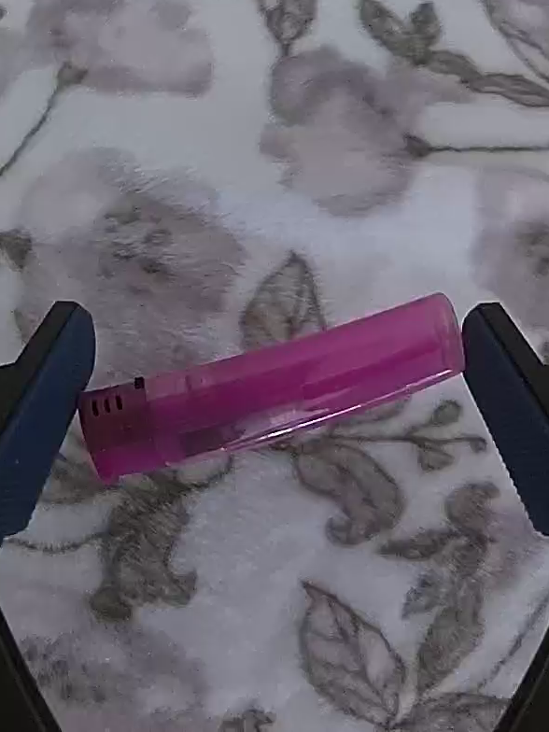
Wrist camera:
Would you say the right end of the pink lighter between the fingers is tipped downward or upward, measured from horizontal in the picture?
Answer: Upward
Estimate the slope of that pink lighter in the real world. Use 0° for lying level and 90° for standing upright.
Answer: 1 degree
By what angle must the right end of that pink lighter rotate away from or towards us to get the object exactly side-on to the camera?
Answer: Turn it 6 degrees towards us
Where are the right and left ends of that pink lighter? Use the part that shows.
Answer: (x=458, y=326) and (x=85, y=440)
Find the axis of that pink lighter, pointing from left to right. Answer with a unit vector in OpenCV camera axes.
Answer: (0.95, -0.29, 0.11)
